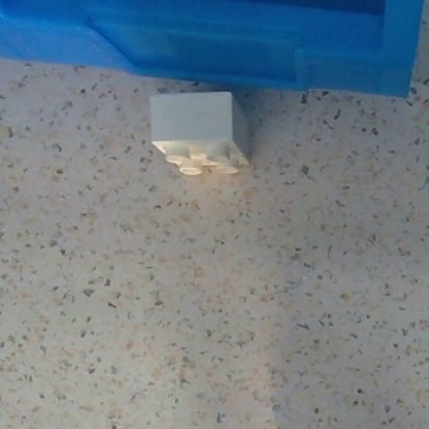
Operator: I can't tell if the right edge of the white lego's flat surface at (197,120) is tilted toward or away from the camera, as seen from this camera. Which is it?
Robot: Toward
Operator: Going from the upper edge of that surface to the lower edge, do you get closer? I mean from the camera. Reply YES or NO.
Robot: YES
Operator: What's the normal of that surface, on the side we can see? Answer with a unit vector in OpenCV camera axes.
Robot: (-0.27, -0.18, -0.94)
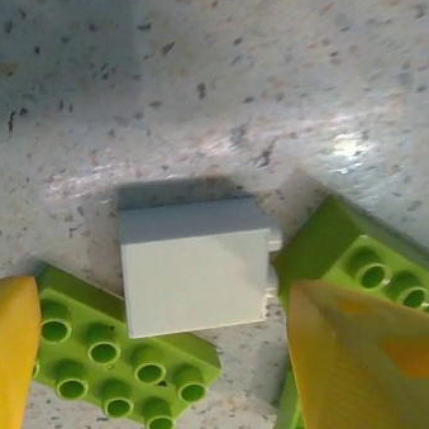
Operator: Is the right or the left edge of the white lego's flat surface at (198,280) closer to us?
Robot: Left
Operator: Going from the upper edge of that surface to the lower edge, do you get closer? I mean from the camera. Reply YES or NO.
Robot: NO
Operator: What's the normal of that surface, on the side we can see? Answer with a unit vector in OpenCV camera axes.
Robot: (0.23, 0.53, -0.81)
